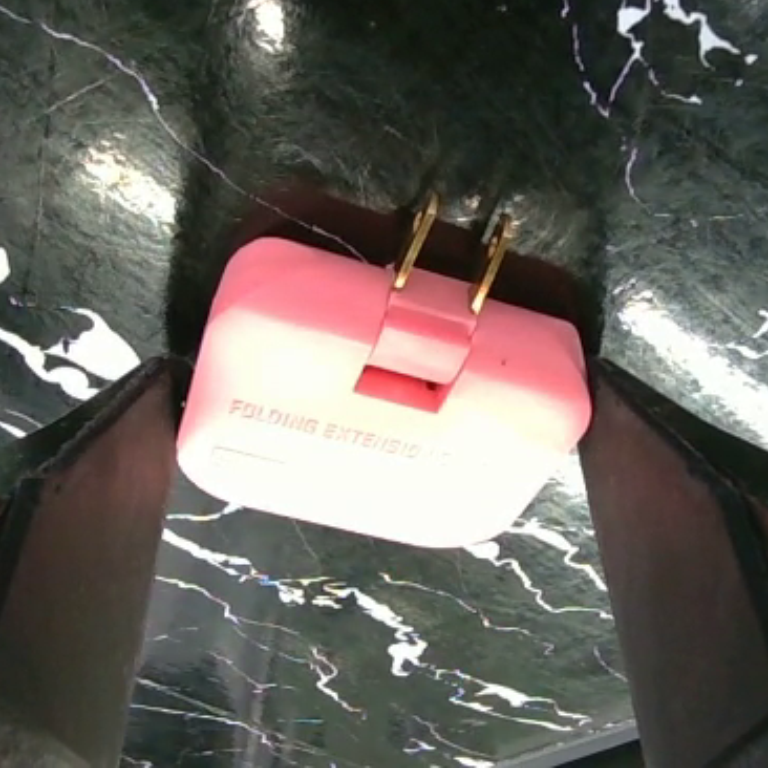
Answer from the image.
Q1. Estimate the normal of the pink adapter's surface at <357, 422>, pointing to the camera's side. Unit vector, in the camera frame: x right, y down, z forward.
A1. (-0.02, 0.71, -0.70)

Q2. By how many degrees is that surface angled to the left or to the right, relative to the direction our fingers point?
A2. To the left by 1 degree

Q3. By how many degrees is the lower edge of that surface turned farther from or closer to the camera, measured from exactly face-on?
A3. Farther from the camera by 48 degrees

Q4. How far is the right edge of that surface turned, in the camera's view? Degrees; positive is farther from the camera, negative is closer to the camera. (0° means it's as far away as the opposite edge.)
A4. -3

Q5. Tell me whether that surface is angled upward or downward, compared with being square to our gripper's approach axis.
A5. Upward

